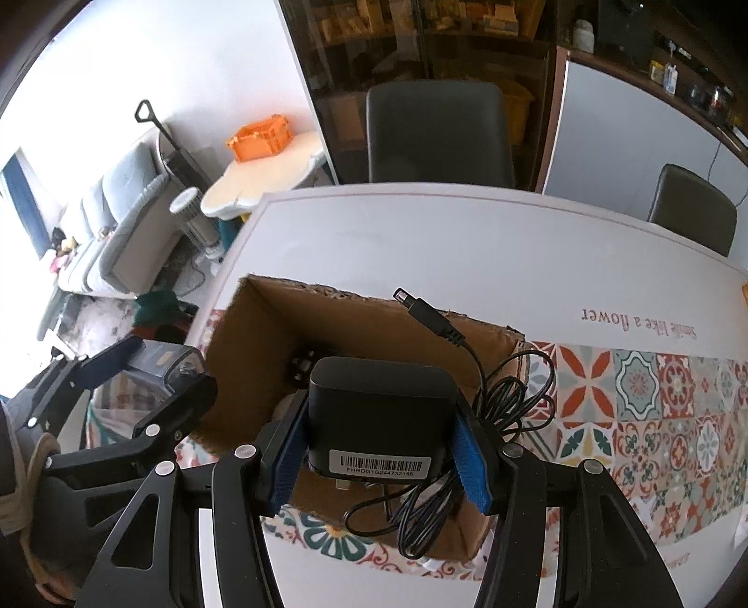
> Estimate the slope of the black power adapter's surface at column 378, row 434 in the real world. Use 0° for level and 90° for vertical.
40°
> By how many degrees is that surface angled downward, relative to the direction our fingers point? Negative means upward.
-4
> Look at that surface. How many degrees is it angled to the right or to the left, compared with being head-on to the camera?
1° right
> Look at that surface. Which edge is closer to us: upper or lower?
upper
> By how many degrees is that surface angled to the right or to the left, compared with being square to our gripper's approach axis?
0°
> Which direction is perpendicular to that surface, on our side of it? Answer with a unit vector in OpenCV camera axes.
[-0.01, 0.13, -0.99]
